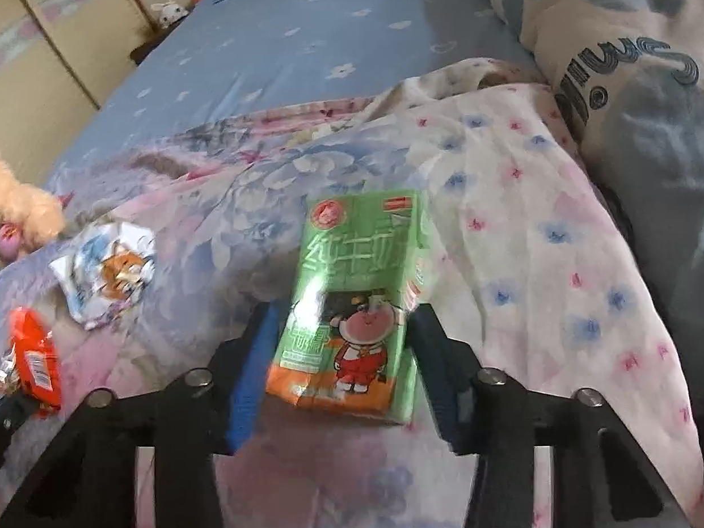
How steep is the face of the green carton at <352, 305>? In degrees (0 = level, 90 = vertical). 6°
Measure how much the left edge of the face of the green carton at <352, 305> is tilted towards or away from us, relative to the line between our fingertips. Away by 19°
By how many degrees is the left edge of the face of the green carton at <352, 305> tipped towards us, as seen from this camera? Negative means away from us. -18
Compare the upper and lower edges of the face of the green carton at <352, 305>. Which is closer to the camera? Lower
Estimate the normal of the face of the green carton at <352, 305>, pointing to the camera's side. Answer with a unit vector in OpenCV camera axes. [-0.29, -0.41, -0.86]
